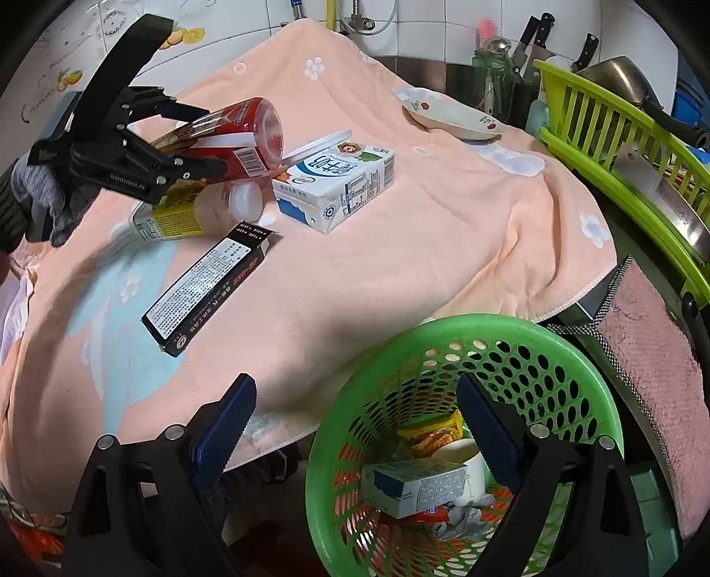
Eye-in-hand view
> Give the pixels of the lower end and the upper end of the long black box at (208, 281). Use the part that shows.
(154, 343) and (267, 224)
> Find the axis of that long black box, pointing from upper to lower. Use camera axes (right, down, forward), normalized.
(-0.52, 0.69, -0.50)
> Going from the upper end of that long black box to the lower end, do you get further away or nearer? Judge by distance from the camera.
nearer
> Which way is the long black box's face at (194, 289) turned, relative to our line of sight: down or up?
up
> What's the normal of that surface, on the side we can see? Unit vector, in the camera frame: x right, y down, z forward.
(-0.01, -0.61, -0.79)
